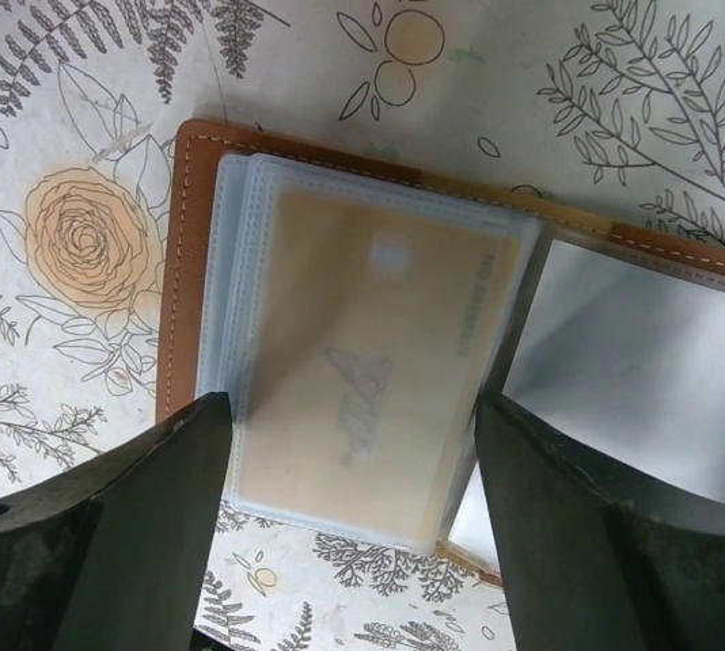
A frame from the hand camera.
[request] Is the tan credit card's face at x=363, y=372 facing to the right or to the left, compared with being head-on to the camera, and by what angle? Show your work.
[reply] Normal (right, down, forward): (-0.12, 0.37, -0.92)
Result: 8° to the left.
